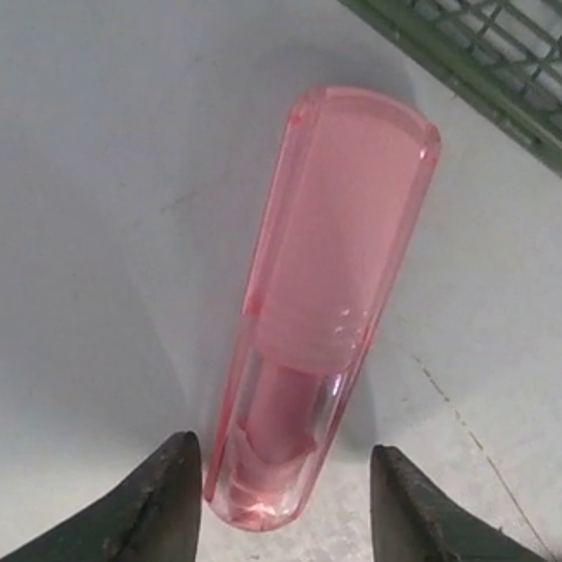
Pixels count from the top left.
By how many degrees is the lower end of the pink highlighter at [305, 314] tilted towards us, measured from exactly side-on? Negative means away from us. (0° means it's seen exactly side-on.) -20
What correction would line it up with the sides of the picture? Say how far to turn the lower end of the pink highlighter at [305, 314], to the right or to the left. turn it 17° right
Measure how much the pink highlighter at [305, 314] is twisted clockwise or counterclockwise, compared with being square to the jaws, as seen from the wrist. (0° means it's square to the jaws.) 17° CW
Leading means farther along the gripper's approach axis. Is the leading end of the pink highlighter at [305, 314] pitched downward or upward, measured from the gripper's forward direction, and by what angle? 63° up
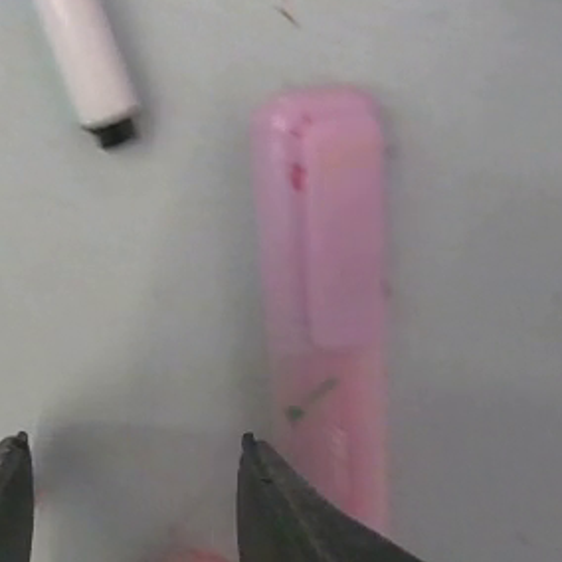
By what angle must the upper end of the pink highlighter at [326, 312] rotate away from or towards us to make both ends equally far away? turn it 22° away from us
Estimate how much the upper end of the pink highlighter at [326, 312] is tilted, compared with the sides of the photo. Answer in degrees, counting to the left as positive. 3
